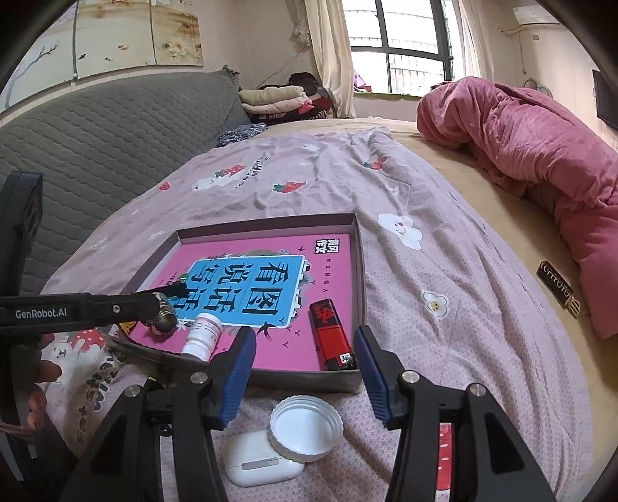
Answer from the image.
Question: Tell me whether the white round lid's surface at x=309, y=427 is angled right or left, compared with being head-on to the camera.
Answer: Right.

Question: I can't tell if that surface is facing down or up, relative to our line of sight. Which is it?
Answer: Up.

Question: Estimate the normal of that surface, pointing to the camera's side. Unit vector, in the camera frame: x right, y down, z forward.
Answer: [0.21, -0.92, -0.34]

